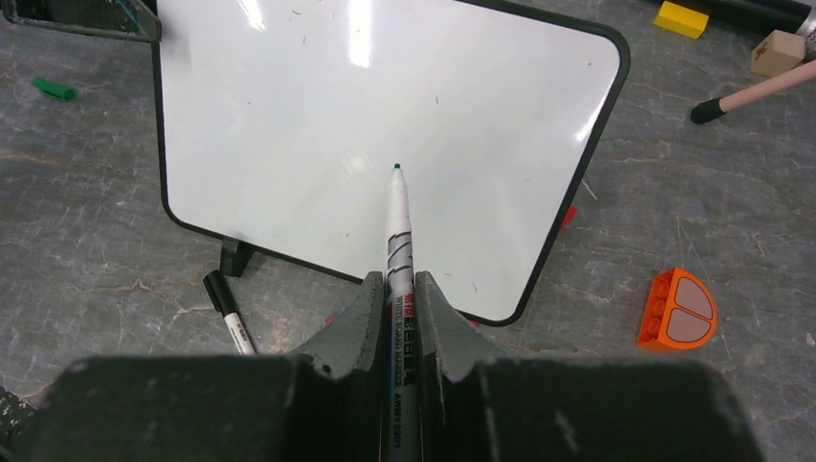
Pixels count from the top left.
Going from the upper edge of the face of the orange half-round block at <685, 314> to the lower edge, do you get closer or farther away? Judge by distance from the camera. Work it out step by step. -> Normal (right, down, forward): (0.01, -0.37, -0.93)
Result: Closer
